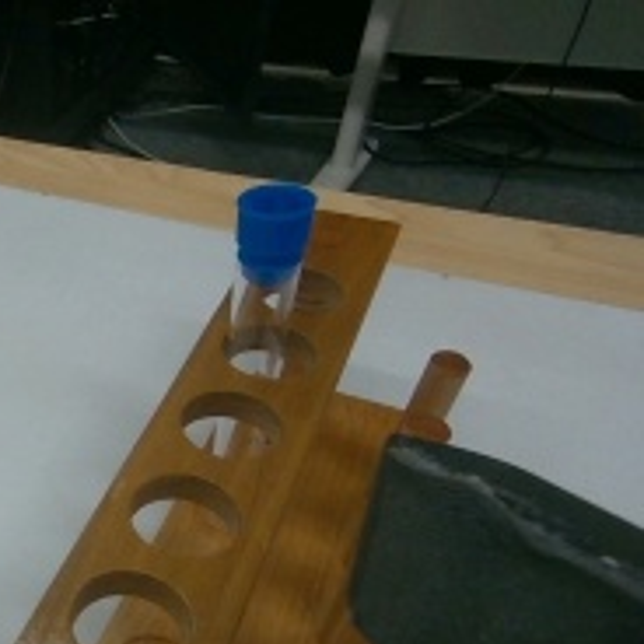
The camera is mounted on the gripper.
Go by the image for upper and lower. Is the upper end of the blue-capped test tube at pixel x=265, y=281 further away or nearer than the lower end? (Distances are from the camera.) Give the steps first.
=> Ends: upper x=281, y=183; lower x=251, y=374
Axis, lower to upper (right, down, forward): [0.14, -0.75, -0.65]
Result: nearer
